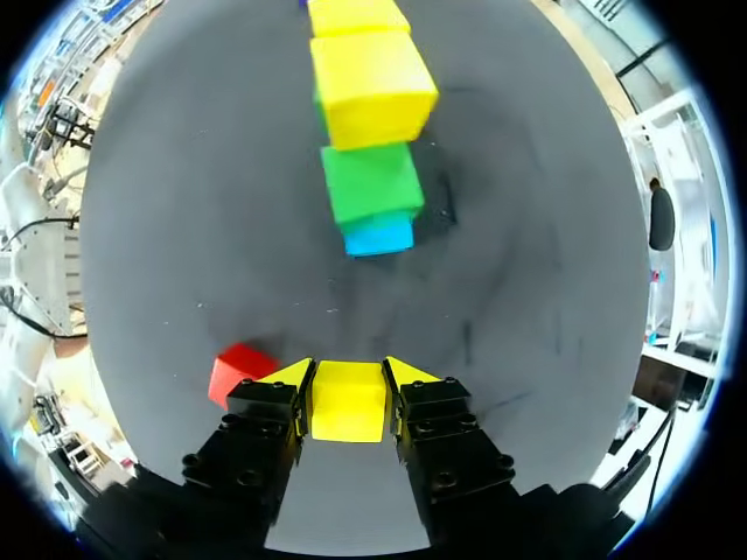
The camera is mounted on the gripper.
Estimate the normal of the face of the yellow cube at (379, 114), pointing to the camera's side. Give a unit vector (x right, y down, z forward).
[0.18, 0.98, 0.04]
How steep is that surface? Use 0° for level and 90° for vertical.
88°.
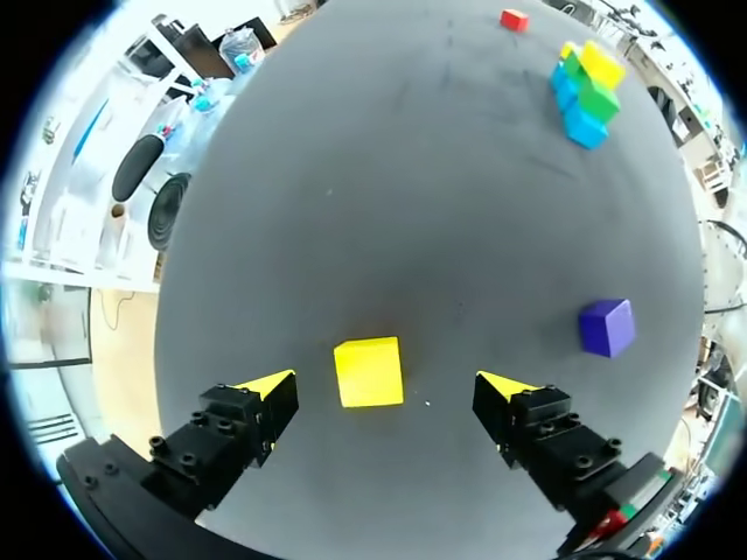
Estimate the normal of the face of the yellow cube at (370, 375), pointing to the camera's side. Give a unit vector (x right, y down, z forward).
[-0.07, -0.14, -0.99]
